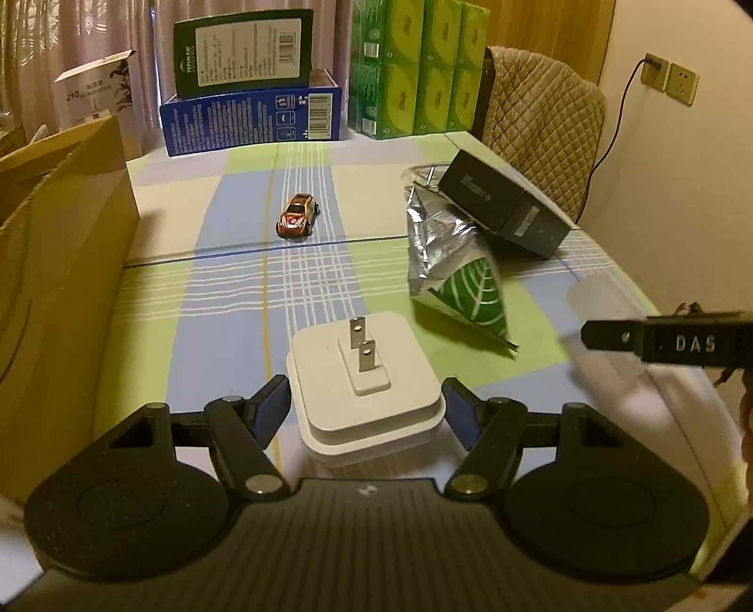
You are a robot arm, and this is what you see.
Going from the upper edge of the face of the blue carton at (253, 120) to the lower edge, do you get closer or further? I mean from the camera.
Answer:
Further.
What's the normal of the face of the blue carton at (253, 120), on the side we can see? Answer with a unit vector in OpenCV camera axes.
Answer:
x=0.23, y=0.71, z=-0.67
